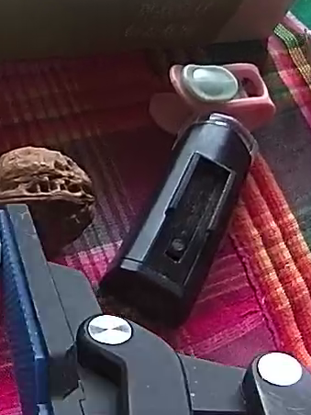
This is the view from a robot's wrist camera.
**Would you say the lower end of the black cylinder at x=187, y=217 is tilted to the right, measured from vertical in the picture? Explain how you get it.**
Ends: lower x=139, y=314; upper x=229, y=116
Result: No.

